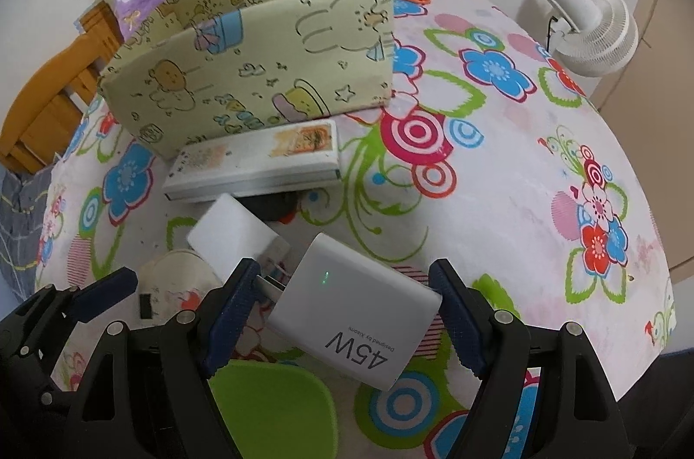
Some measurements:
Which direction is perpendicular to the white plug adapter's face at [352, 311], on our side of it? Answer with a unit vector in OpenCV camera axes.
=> (-0.06, -0.26, -0.96)
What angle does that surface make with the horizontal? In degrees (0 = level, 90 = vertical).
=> 5 degrees.
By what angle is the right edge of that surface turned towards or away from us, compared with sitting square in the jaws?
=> 4 degrees towards us.
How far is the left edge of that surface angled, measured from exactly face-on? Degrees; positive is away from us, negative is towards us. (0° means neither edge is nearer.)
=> 3
